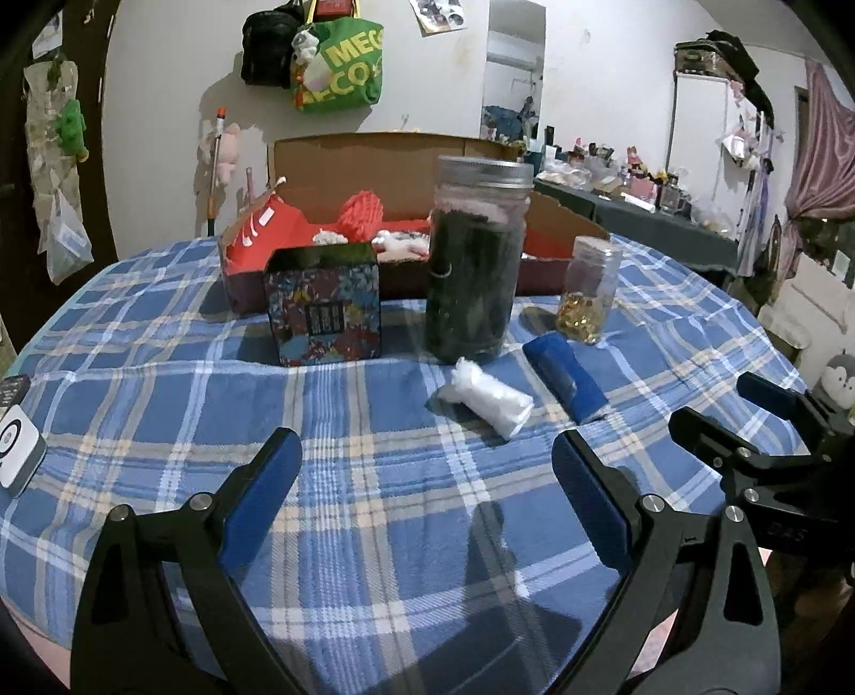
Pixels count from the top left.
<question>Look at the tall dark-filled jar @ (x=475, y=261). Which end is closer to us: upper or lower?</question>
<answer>the upper end</answer>
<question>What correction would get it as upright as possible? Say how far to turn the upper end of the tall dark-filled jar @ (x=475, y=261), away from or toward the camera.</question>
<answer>turn it 1 degree toward the camera</answer>
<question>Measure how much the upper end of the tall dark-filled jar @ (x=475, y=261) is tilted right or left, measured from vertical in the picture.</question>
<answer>7 degrees right</answer>
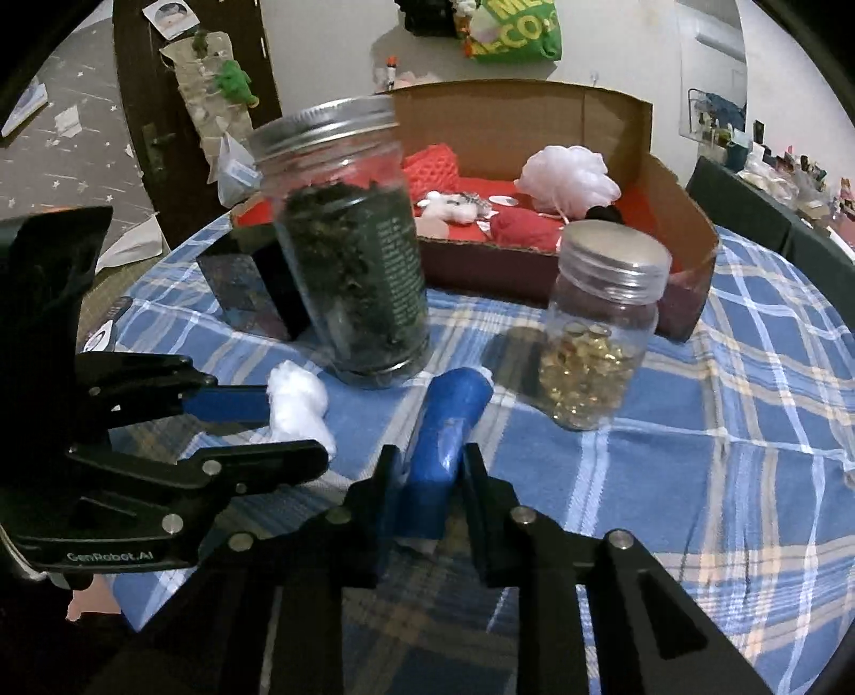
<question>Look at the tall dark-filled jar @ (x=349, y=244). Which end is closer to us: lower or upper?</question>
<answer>the upper end</answer>
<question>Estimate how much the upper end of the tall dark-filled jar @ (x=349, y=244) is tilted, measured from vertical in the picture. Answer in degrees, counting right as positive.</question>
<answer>-14</answer>
